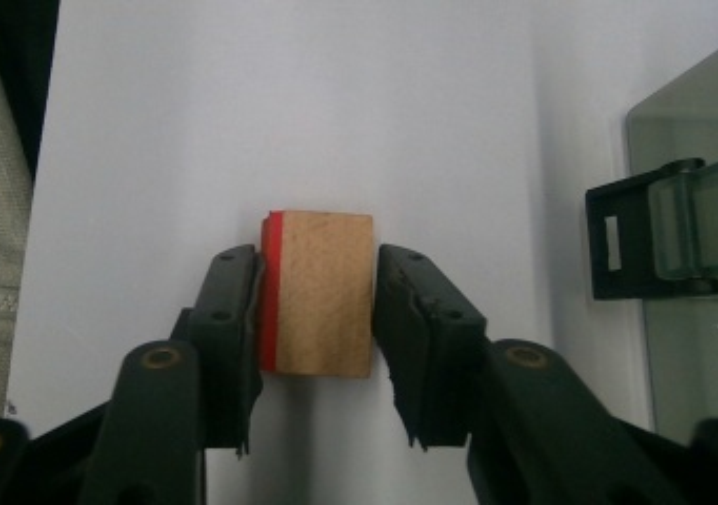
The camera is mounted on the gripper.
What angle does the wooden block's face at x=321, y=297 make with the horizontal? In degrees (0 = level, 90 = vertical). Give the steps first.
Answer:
Normal (right, down, forward): (0.18, -0.15, -0.97)
Up: (0.15, -0.14, -0.98)
Result: 2°
